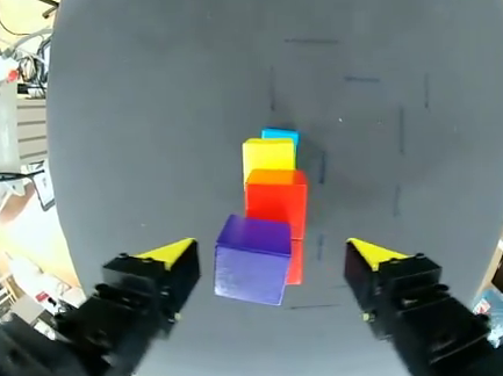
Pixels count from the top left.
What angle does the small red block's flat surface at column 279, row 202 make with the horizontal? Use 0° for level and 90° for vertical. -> 1°.
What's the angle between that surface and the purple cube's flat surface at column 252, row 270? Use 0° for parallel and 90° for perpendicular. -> 1°.
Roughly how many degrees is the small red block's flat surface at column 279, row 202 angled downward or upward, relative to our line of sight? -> 21° down.
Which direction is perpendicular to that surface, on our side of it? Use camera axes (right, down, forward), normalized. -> x=-0.14, y=0.31, z=-0.94
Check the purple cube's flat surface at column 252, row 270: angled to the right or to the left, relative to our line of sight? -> Left.
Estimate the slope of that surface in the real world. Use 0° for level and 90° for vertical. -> 2°.
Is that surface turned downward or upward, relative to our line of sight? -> Down.
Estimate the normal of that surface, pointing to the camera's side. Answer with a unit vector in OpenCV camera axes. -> x=-0.13, y=0.31, z=-0.94
